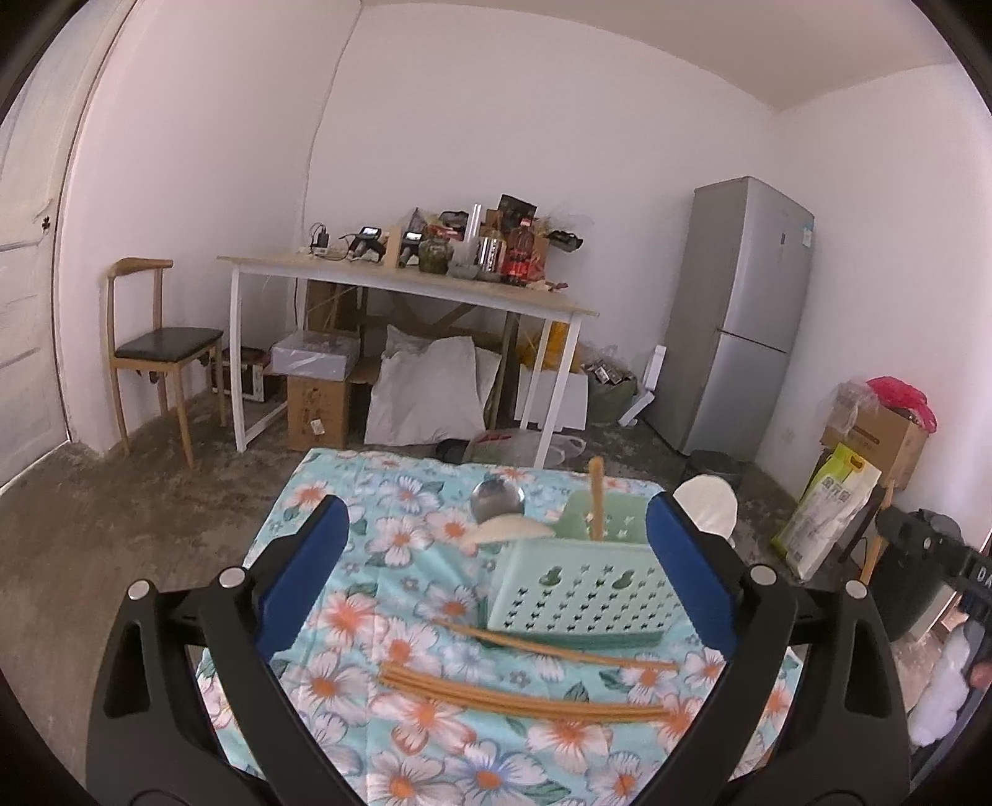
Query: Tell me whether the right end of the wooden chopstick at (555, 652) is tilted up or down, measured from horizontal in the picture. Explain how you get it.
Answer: Ends: right (679, 667); left (433, 620)
Result: down
